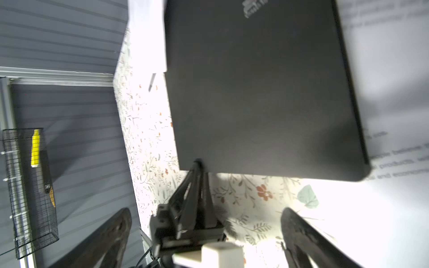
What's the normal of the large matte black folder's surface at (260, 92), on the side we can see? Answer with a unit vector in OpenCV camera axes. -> x=-0.72, y=0.17, z=-0.67
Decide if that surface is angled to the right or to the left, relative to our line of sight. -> Left.
